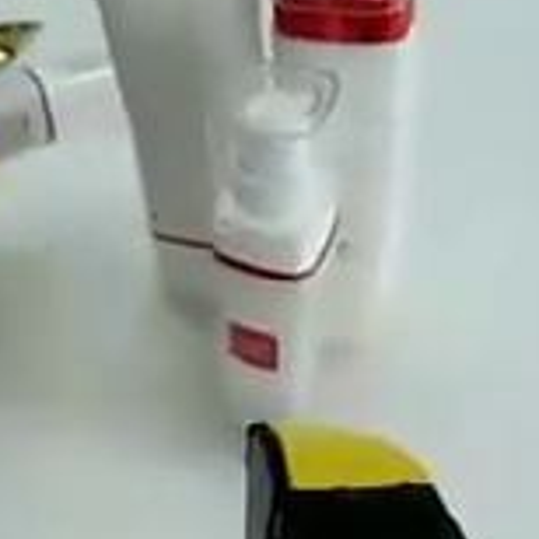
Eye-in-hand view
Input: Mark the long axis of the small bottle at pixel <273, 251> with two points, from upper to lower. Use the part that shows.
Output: <273, 79> and <259, 422>
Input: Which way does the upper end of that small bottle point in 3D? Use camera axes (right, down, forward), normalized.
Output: x=0.02, y=-0.76, z=-0.64
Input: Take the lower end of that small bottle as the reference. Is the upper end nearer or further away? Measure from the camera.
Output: nearer
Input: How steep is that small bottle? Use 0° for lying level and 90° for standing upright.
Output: 83 deg
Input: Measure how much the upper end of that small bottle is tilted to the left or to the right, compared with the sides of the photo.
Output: 2 deg to the right
